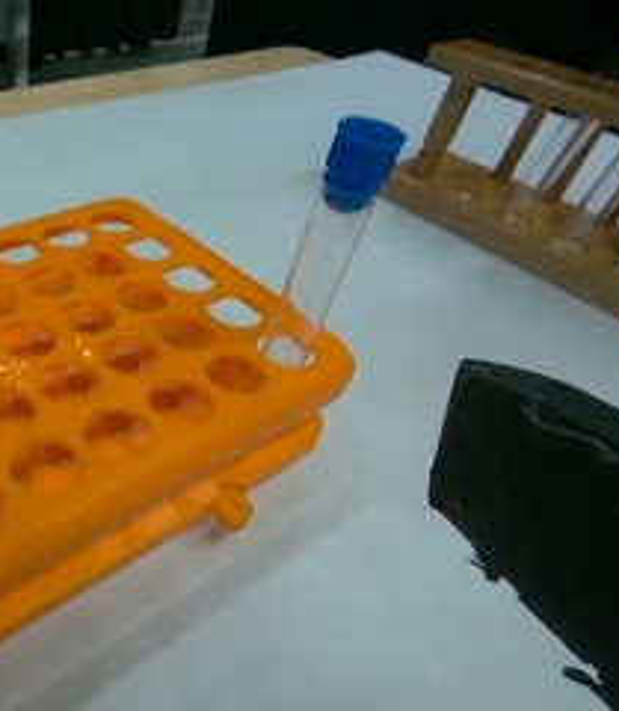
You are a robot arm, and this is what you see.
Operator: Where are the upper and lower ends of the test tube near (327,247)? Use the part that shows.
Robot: (378,120) and (280,363)
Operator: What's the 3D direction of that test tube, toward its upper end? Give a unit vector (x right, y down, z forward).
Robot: [0.30, -0.72, -0.62]
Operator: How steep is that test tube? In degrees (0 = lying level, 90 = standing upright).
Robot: 88 degrees.
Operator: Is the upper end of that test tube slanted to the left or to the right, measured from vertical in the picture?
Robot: Right.
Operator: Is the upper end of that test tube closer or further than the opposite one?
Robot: Closer.
